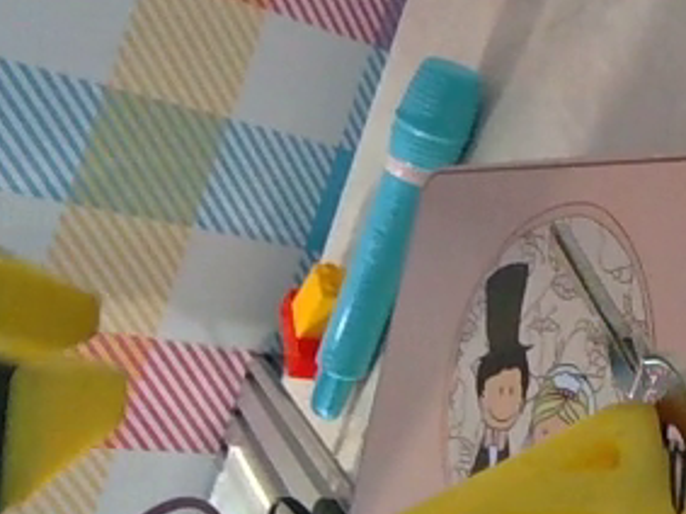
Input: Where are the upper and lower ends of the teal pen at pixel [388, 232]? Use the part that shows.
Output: [451, 61] and [321, 417]
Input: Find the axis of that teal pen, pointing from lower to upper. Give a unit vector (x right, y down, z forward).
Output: x=0.29, y=-0.88, z=-0.39
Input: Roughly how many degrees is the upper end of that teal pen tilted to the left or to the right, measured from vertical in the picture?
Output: Right by 20°
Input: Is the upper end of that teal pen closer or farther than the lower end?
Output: Closer
